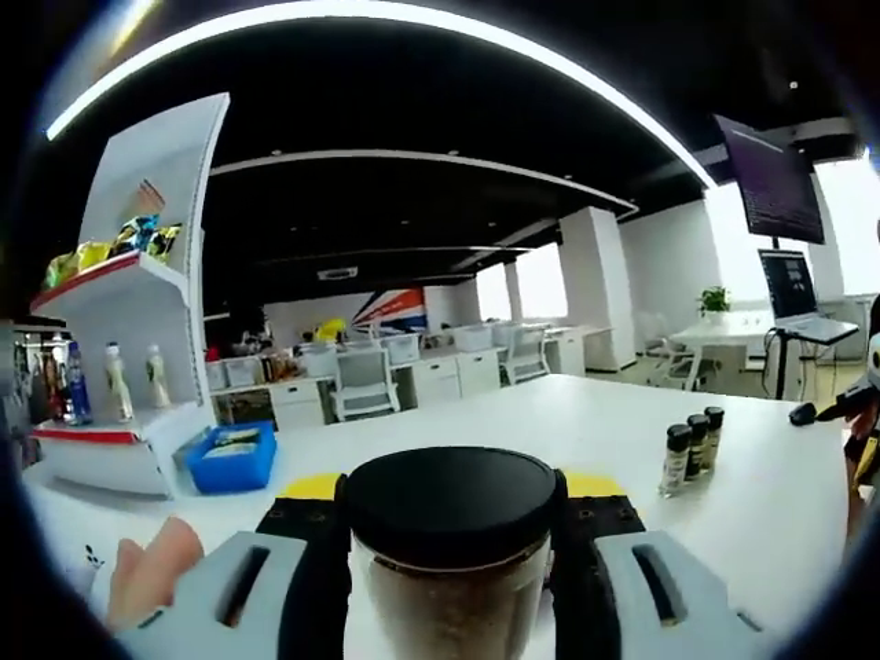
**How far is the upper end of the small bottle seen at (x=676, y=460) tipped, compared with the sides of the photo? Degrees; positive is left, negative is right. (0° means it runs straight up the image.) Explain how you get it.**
Ends: upper (x=680, y=424); lower (x=668, y=497)
Result: -9

